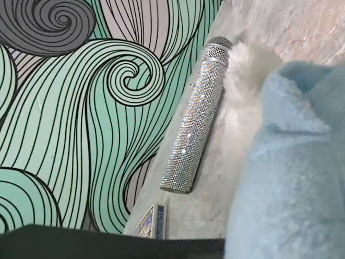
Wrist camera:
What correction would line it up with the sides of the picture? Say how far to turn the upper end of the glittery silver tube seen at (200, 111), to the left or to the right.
turn it left by 17°
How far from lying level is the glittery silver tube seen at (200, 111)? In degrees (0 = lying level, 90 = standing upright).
3°
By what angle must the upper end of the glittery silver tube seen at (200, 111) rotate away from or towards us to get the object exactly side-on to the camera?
turn it towards us by 16°
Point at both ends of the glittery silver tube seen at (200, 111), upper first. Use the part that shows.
(223, 37) and (175, 191)
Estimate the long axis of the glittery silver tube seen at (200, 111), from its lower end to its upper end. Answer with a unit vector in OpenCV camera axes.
[0.28, -0.94, 0.21]
